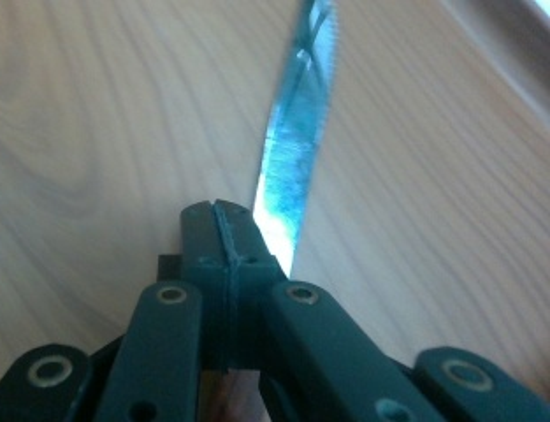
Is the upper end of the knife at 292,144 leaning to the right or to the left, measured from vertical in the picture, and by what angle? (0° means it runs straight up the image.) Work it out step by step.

Ends: upper 322,0; lower 266,270
Result: 12° right

